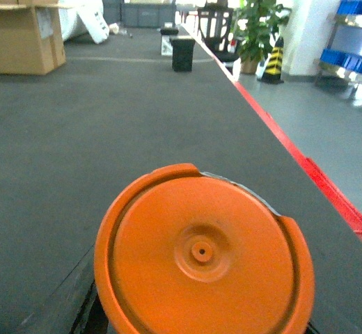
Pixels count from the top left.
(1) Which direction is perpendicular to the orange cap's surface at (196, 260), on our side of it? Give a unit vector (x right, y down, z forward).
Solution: x=0.09, y=-0.19, z=-0.98
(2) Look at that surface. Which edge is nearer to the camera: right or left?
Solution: left
